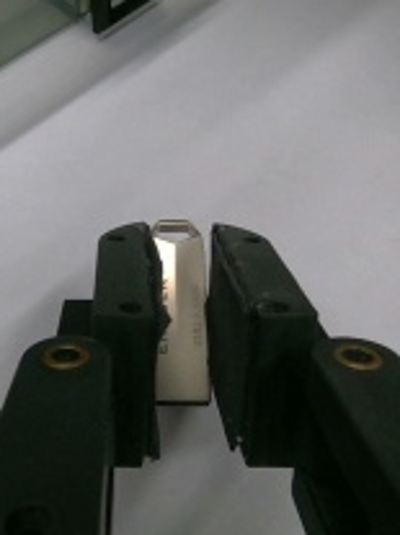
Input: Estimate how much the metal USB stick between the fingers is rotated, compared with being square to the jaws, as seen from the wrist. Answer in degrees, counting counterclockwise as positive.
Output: -3
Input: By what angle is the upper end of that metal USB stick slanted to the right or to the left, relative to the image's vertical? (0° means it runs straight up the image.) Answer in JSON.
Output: {"direction": "right", "degrees": 1}
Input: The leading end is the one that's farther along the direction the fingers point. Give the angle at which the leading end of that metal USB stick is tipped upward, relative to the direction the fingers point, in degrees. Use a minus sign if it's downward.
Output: 48
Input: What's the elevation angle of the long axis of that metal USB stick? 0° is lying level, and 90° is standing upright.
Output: 3 degrees
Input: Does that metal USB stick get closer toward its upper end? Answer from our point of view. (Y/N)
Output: N
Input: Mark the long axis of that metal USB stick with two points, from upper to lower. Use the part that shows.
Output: (185,220) and (183,404)
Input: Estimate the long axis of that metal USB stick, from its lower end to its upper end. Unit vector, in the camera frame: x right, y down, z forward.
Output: x=0.00, y=-0.91, z=0.42
